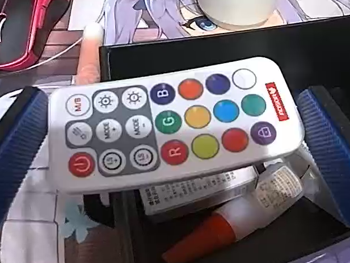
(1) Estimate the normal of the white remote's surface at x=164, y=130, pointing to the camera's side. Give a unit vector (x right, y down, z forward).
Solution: x=0.02, y=-0.36, z=-0.93
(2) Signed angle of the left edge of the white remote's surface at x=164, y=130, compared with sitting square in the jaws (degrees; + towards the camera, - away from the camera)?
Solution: 0
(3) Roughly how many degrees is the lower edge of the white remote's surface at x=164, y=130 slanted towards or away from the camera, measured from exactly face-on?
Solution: 21 deg towards
